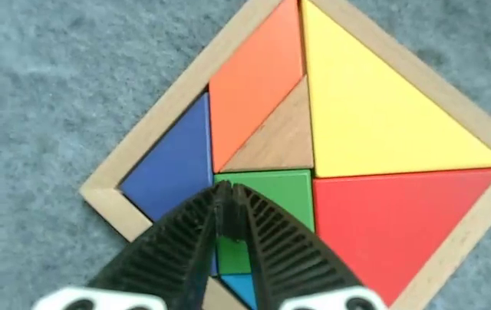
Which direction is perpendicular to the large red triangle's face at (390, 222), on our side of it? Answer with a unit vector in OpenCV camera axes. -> x=-0.02, y=-0.01, z=-1.00
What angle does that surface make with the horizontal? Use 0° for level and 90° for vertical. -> 1 degree
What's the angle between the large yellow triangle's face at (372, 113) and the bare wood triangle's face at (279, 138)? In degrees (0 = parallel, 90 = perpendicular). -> 1 degree
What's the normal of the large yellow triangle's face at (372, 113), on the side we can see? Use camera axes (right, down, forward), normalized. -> x=-0.03, y=-0.03, z=-1.00
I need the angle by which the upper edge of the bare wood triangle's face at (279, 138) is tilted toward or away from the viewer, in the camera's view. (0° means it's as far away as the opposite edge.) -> away by 4 degrees
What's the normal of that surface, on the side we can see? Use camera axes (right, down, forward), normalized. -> x=-0.06, y=-0.03, z=-1.00
